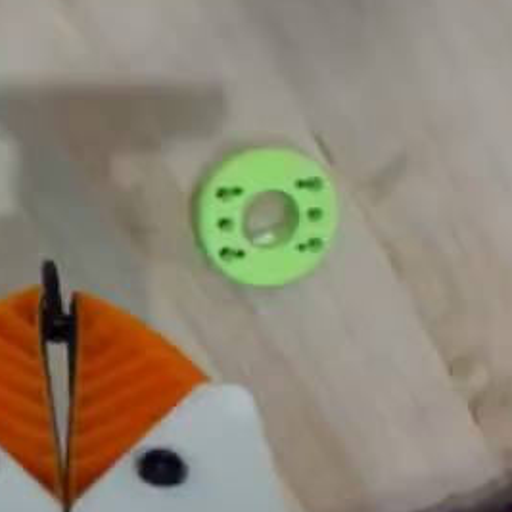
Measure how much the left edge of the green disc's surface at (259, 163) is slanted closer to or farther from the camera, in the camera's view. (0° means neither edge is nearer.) closer by 20 degrees
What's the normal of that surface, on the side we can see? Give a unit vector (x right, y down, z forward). [0.33, 0.19, -0.92]
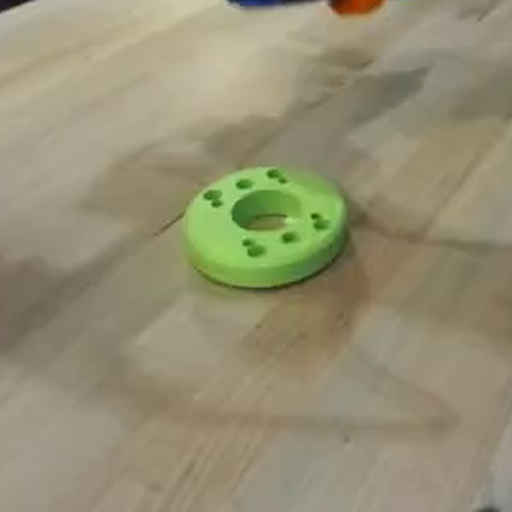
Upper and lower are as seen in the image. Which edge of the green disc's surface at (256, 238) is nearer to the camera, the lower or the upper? lower
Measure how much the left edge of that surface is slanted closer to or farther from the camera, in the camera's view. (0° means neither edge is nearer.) farther by 10 degrees
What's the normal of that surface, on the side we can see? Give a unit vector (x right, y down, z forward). [-0.12, -0.72, -0.68]
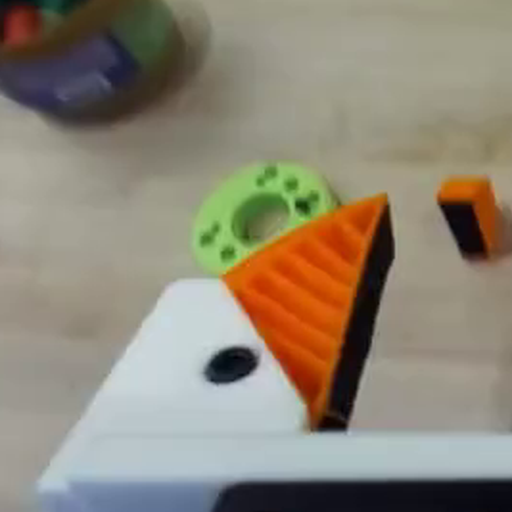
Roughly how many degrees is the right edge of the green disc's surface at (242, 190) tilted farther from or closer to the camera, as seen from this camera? closer by 27 degrees
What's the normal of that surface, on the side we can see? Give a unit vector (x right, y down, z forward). [-0.39, -0.39, -0.83]
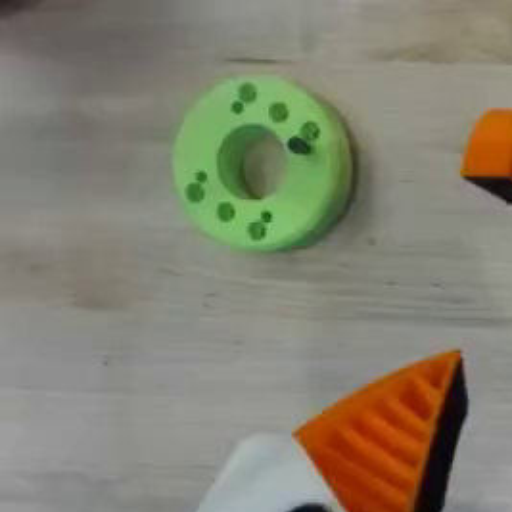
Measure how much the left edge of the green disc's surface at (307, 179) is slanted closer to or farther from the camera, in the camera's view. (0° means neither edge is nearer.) farther by 29 degrees
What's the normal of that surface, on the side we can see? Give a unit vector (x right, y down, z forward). [-0.53, -0.05, -0.84]
